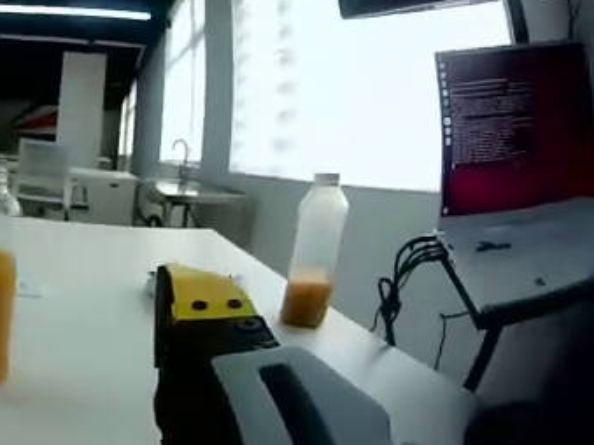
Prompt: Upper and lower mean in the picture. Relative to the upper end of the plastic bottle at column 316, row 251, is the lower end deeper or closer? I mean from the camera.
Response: Deeper.

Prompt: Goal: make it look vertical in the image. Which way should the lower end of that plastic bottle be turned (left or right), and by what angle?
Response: Turn it right by 11 degrees.

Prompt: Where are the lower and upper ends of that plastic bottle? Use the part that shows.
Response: column 297, row 328 and column 326, row 174

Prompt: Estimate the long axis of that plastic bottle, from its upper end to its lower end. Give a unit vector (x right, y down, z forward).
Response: [-0.10, 0.99, 0.09]

